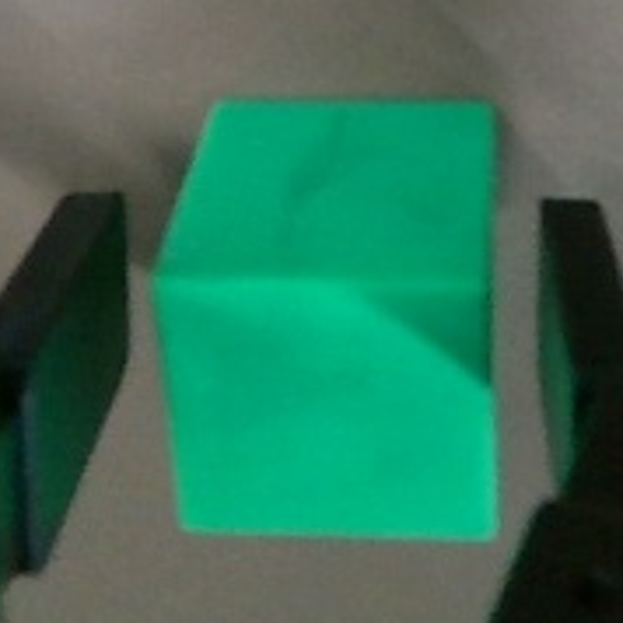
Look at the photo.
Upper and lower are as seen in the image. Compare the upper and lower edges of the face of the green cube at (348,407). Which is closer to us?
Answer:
the upper edge
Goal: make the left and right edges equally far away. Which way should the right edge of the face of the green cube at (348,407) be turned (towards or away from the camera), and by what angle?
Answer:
turn it away from the camera by 6°
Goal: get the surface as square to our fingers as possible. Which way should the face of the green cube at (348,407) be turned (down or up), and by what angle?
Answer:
turn it up by 8°
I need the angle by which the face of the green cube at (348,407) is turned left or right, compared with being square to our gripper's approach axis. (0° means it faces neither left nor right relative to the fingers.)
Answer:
left by 2°
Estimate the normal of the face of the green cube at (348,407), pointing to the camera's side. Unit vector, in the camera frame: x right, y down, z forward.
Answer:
[-0.10, 0.54, -0.83]
